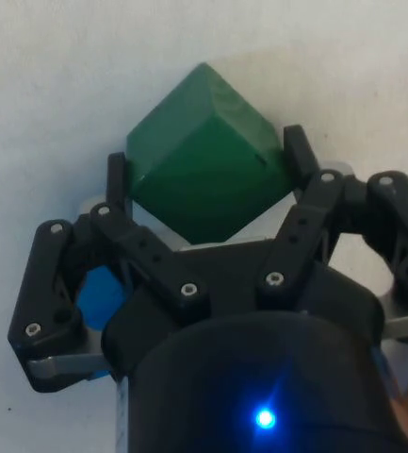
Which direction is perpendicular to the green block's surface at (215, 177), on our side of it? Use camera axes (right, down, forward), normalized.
[0.07, 0.57, -0.82]
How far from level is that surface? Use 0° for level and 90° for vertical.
2°.
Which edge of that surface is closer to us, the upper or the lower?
Upper.
